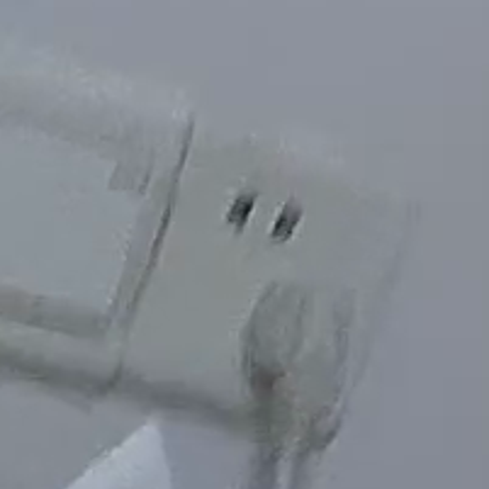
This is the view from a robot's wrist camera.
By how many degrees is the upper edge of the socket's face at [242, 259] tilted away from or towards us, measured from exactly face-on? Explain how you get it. Normal (right, down, forward): x=0.41, y=0.28, z=-0.87
Result: Towards by 18°
